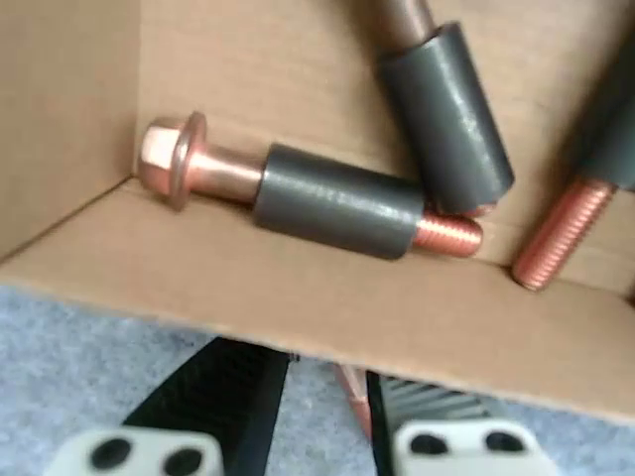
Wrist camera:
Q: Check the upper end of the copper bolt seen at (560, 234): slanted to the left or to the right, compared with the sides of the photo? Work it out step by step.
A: Ends: upper (602, 179); lower (520, 284)
Result: Right
